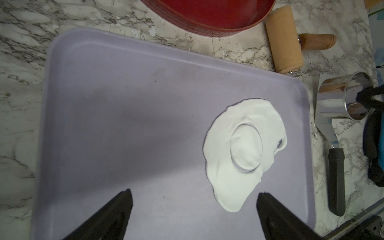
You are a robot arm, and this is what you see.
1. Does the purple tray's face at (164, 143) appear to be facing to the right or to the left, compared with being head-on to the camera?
right
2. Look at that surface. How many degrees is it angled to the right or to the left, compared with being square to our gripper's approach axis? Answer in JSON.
{"direction": "right", "degrees": 24}
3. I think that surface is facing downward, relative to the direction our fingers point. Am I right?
nope
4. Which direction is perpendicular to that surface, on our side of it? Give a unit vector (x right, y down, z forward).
x=0.35, y=-0.10, z=-0.93
